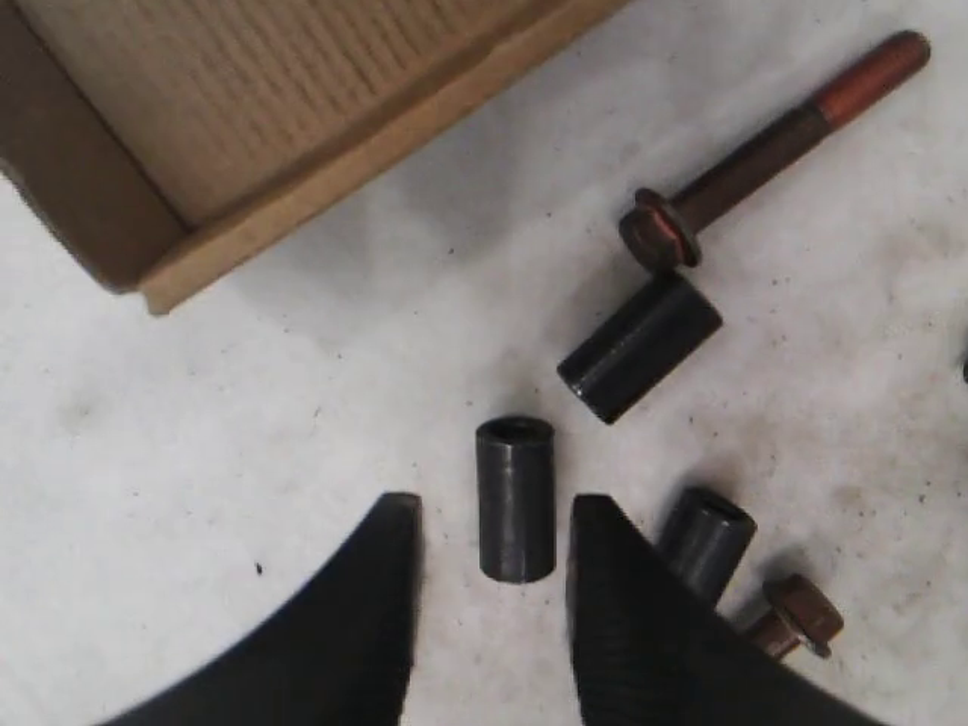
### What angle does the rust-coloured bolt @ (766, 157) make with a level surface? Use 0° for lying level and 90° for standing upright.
5 degrees.

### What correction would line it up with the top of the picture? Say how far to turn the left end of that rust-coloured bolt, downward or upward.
Turn it up by 36 degrees.

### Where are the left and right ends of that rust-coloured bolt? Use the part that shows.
(633, 254) and (926, 40)

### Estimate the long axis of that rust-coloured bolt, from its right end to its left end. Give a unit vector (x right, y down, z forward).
[-0.81, 0.59, 0.02]

